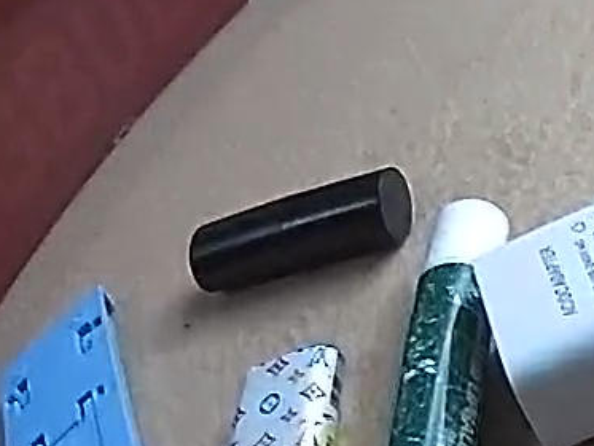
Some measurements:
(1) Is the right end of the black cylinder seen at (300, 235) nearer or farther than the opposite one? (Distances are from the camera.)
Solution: nearer
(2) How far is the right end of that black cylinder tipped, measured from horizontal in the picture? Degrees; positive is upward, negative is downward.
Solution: 17
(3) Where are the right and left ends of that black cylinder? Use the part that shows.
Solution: (412, 203) and (189, 271)
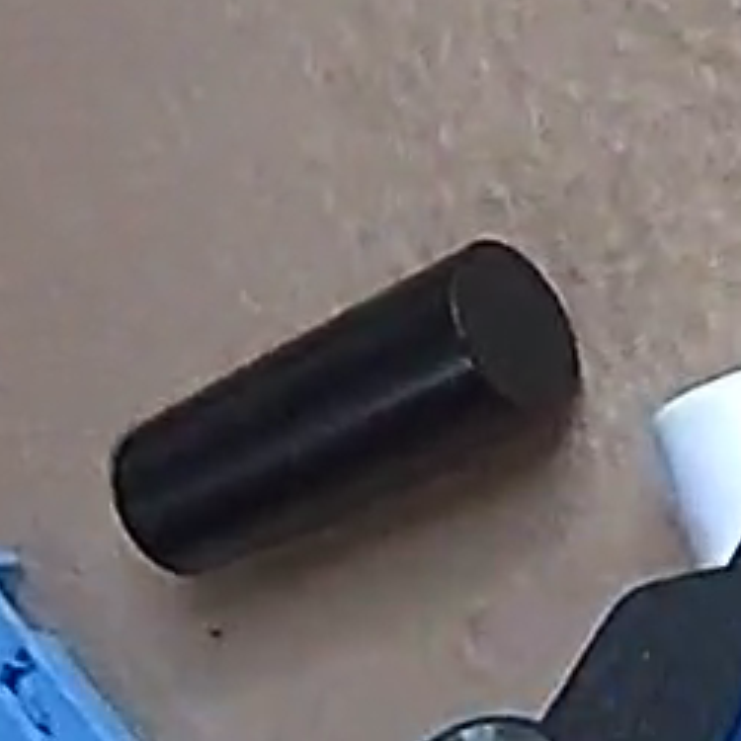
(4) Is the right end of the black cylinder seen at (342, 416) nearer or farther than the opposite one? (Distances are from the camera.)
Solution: nearer
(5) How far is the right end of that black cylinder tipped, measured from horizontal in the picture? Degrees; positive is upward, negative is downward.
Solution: 26
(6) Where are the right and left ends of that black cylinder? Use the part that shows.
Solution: (566, 307) and (121, 524)
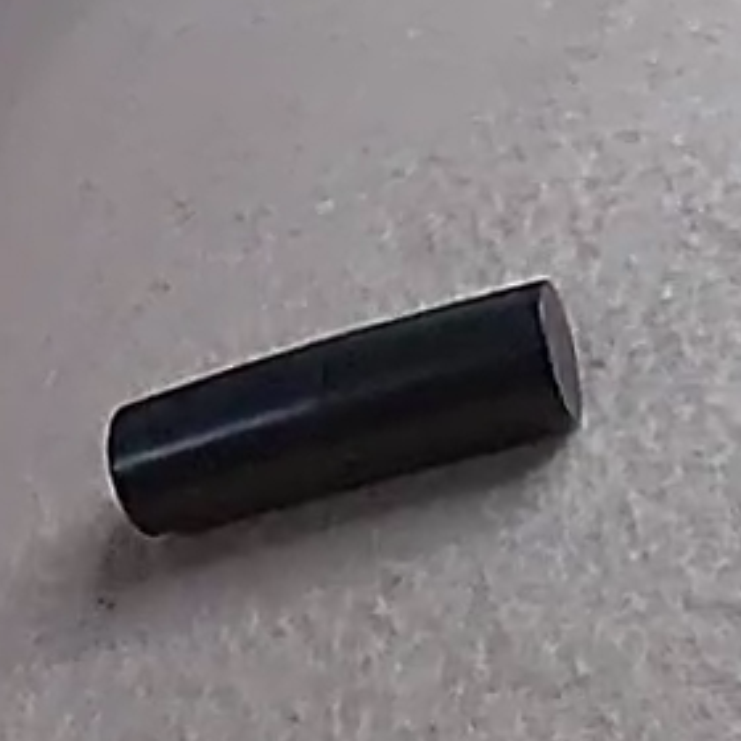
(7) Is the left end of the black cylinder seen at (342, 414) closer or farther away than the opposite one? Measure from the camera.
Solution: farther away
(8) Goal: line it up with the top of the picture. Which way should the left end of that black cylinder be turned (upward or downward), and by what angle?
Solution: turn it 17 degrees up
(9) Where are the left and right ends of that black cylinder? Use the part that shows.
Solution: (113, 489) and (575, 350)
